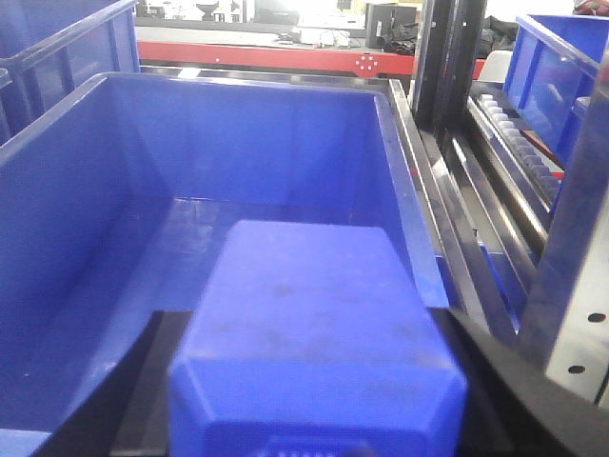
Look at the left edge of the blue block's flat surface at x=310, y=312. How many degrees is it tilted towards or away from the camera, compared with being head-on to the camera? 7 degrees towards
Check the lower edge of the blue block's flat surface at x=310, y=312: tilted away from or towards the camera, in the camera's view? Towards
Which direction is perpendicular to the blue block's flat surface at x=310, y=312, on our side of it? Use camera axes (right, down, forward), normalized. (0.06, -0.92, -0.39)
